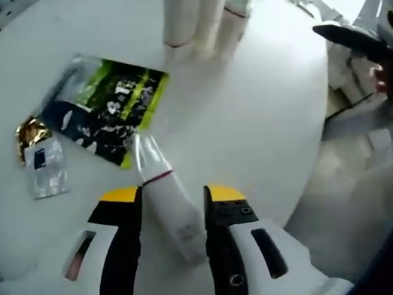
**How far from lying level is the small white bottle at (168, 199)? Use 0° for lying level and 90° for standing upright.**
1 degree

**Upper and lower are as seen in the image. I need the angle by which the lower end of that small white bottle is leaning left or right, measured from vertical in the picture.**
28 degrees right

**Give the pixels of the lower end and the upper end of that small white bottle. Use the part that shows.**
(203, 260) and (136, 134)

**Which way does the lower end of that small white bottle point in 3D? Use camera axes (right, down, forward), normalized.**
x=0.50, y=0.86, z=-0.15

